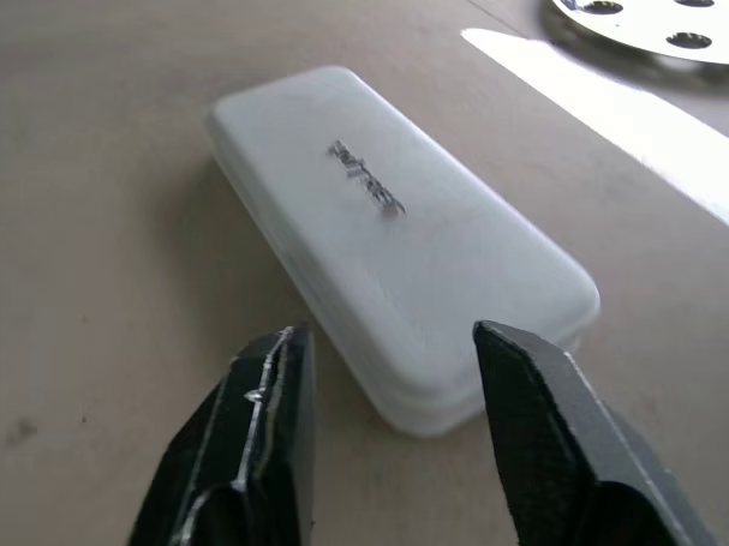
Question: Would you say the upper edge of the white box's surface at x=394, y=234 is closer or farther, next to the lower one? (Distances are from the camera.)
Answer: Farther.

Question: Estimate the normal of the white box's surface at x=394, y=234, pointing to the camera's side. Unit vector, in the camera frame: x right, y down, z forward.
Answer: x=-0.03, y=-0.66, z=-0.75

